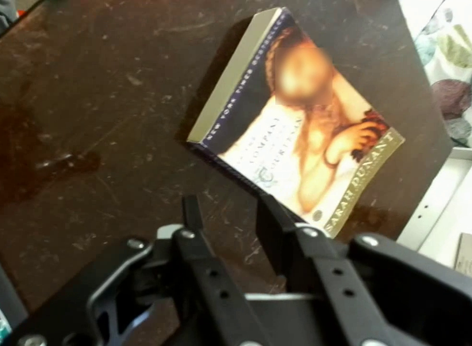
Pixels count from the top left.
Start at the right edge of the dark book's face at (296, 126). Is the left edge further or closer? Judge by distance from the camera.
closer
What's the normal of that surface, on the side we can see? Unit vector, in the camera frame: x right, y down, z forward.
[0.64, 0.16, -0.75]
